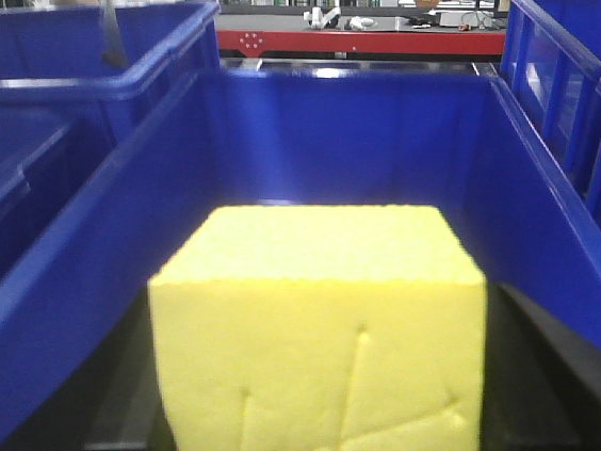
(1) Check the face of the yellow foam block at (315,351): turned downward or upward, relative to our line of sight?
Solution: downward
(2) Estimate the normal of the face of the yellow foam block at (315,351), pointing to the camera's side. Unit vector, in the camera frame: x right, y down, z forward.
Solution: x=-0.01, y=0.40, z=-0.92
